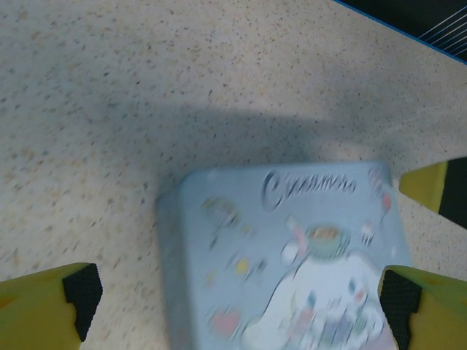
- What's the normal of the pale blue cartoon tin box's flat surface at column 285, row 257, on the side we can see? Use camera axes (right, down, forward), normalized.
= (0.44, -0.20, -0.88)
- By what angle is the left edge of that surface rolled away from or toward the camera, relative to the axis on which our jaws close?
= 27° toward the camera.
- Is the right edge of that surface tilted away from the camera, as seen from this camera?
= Yep.
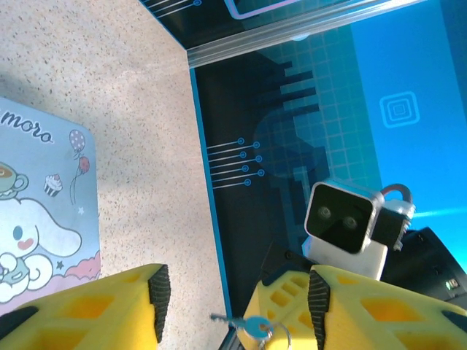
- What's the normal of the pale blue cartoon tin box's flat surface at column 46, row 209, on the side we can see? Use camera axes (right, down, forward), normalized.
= (0.95, -0.16, -0.26)
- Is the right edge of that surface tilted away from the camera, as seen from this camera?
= Yep.
